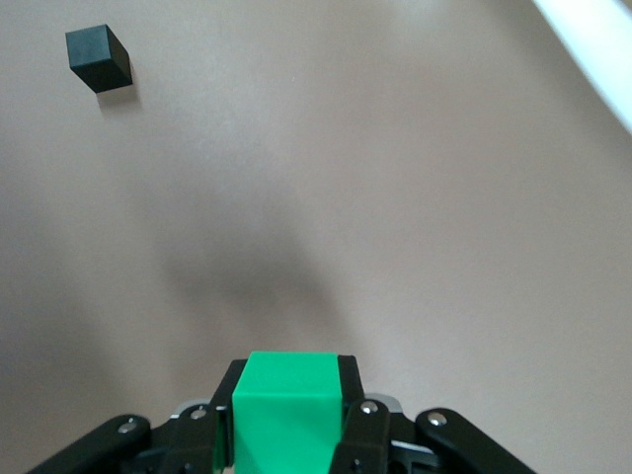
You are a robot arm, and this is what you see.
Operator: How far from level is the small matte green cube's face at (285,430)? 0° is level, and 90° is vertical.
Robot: 12 deg
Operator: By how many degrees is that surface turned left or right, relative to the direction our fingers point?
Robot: 3 deg left
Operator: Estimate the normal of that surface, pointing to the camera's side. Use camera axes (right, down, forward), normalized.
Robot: (-0.05, -0.01, -1.00)
